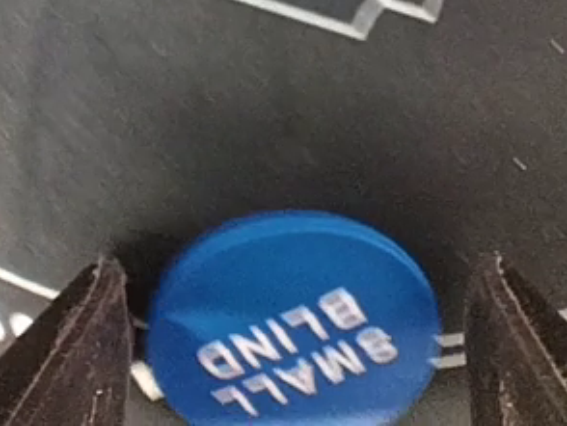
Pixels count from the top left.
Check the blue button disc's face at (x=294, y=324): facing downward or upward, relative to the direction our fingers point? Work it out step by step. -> Normal (right, down, forward): x=0.04, y=0.33, z=-0.94
Fingers: x=0.02, y=-0.73, z=0.68
Result: Up
